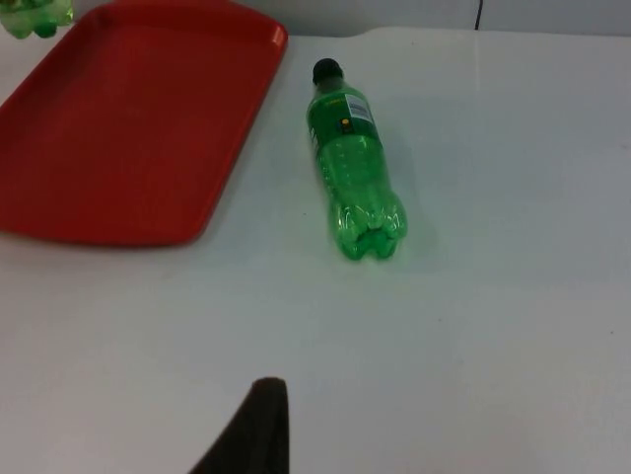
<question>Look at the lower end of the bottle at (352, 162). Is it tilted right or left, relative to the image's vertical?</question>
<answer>Right.</answer>
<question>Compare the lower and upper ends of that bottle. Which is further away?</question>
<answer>Upper.</answer>
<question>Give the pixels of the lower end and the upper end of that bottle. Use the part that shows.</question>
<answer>(379, 259) and (323, 59)</answer>
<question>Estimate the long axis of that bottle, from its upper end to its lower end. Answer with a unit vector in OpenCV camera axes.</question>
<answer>[0.18, 0.81, -0.56]</answer>
